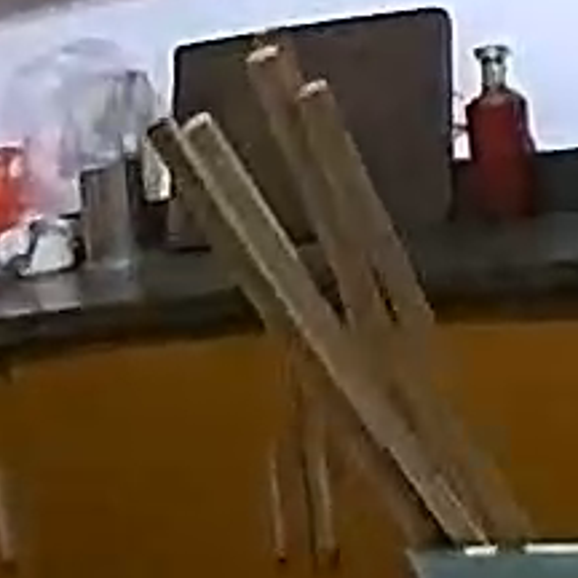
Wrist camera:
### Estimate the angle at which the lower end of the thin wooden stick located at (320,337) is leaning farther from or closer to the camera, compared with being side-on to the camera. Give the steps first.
Ends: lower (466,546); upper (179,127)
Axis, upper to lower (right, down, forward): x=0.55, y=0.79, z=0.28
Result: farther from the camera by 19°

